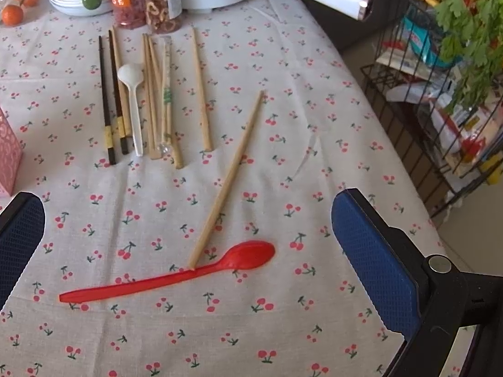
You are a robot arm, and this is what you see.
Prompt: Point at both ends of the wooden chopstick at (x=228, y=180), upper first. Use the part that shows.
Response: (x=263, y=90) and (x=190, y=268)

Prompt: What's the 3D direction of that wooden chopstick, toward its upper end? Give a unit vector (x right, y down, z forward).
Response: x=0.27, y=-0.80, z=0.54

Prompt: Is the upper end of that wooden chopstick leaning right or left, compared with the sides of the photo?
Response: Right

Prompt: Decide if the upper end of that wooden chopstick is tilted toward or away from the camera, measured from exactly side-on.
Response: Away

